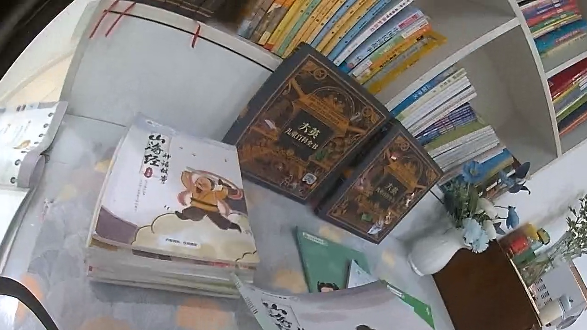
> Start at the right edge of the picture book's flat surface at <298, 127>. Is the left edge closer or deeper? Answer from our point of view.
Closer
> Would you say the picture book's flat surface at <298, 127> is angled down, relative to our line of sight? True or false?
True
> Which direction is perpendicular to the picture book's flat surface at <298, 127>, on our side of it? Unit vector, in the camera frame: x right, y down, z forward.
[0.21, 0.50, -0.84]
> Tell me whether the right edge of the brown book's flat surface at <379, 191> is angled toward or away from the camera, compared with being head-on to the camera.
Away
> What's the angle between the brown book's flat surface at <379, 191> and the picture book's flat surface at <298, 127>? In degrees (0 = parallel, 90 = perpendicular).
8°
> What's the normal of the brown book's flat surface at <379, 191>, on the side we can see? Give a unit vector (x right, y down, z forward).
[0.30, 0.40, -0.87]
